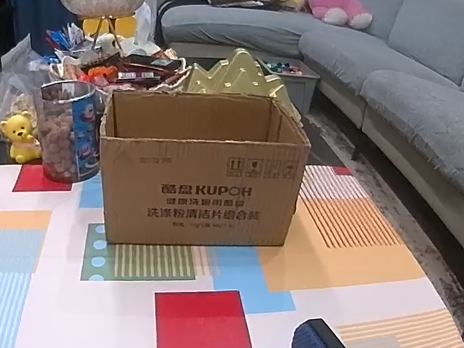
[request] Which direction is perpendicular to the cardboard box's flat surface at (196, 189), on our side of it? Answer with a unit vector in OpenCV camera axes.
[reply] [0.15, 0.53, -0.83]
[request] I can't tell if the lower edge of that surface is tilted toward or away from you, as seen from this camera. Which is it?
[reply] away
